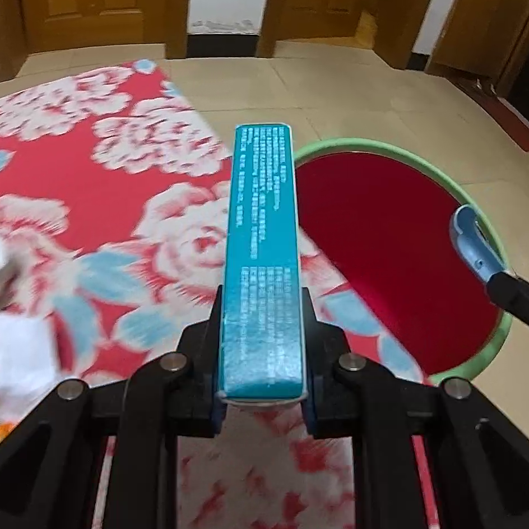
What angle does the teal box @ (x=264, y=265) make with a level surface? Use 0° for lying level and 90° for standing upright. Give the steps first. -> Ends: upper (x=266, y=123); lower (x=262, y=406)
Axis, lower to upper (right, down, forward): [0.01, -0.89, 0.46]
Up: [0.14, -0.52, -0.84]
Result: 5 degrees
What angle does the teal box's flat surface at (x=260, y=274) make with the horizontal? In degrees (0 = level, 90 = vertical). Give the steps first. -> Normal (right, down, forward): [-0.03, -0.46, -0.89]
Up: [0.14, -0.52, -0.84]
Result: 11 degrees
